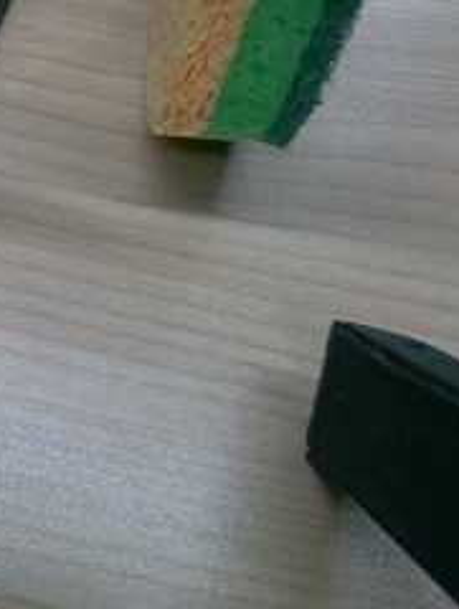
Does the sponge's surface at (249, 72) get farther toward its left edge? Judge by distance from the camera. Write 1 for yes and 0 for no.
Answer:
0
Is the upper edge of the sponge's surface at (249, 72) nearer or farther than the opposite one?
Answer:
nearer
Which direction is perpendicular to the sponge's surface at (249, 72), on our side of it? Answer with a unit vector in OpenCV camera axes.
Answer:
[0.09, 0.69, -0.71]
